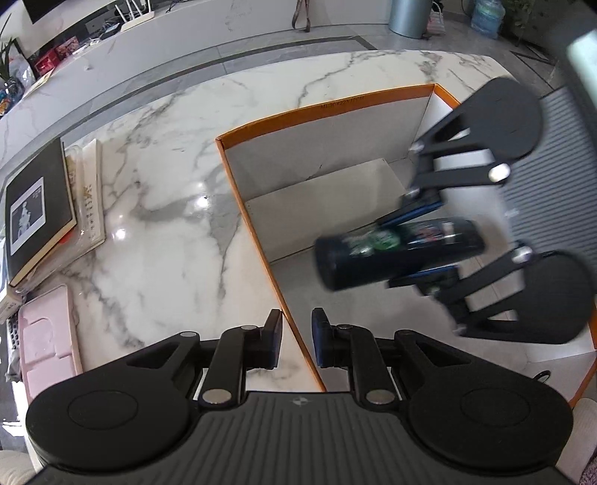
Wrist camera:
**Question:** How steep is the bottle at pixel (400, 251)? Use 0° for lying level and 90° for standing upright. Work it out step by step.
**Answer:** Ends: left (316, 270); right (482, 232)
Axis, right to left (right, down, forward): x=-0.98, y=0.20, z=-0.06
Up: x=-0.03, y=-0.42, z=-0.91
Result: 0 deg.

